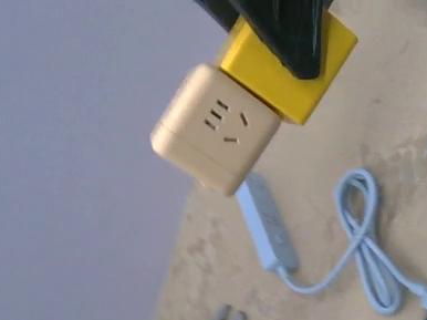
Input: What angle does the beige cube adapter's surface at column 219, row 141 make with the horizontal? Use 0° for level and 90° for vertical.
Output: 72°
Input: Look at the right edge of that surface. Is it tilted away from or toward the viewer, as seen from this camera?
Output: away from the viewer
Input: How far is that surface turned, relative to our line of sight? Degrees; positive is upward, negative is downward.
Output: -9
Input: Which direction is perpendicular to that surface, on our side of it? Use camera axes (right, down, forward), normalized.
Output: (0.18, 0.18, -0.97)
